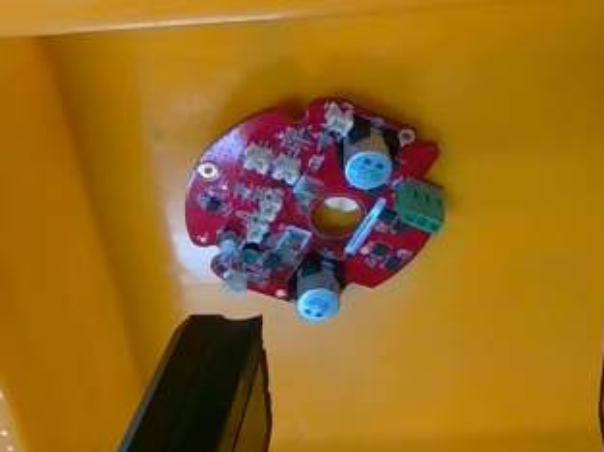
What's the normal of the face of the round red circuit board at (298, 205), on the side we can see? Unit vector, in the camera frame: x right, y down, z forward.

[-0.03, 0.66, -0.75]

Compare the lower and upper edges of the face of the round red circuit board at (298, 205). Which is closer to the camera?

Upper

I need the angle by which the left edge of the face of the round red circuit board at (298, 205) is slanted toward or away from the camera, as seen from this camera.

3 degrees away

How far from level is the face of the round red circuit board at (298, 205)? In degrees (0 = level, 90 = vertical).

7 degrees

